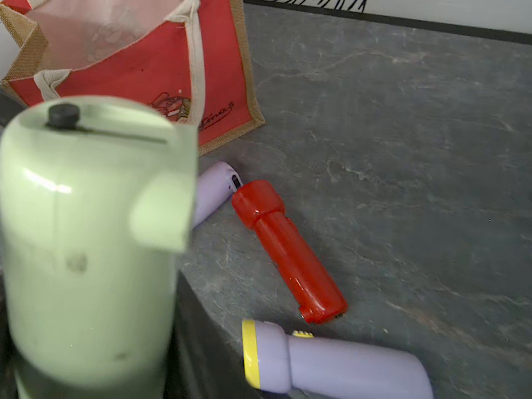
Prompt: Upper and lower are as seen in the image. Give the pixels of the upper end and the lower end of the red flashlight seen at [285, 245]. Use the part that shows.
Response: [247, 184] and [331, 319]

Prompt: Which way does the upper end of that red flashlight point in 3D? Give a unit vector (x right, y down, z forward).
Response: x=-0.49, y=-0.81, z=0.33

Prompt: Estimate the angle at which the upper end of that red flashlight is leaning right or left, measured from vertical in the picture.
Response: Left by 32 degrees.

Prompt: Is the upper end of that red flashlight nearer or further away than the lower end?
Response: Further away.

